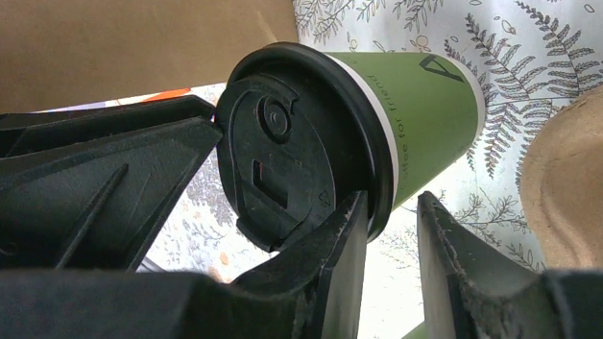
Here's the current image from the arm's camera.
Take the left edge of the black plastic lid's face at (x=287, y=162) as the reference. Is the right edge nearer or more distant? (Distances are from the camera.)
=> nearer
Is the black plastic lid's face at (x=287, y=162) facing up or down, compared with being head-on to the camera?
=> down
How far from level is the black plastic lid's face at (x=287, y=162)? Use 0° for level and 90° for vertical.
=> 4 deg
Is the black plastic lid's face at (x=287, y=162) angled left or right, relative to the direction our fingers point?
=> left
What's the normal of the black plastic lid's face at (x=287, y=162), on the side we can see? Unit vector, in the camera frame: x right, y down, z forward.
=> [-0.73, 0.35, -0.59]
